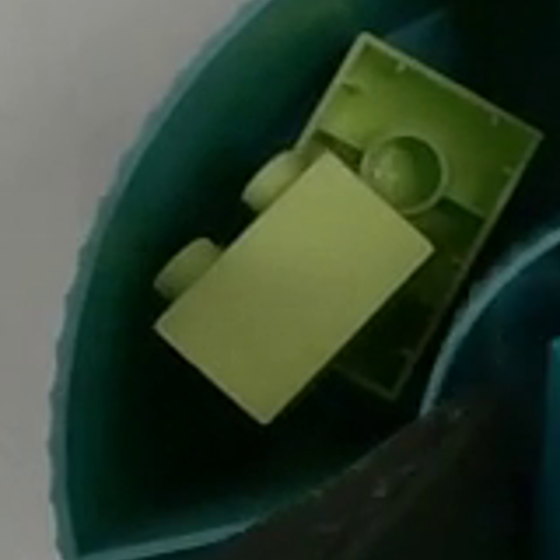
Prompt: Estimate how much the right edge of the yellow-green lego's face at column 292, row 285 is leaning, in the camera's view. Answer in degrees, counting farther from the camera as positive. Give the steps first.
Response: Normal (right, down, forward): [-0.12, -0.07, -0.99]
Result: -6

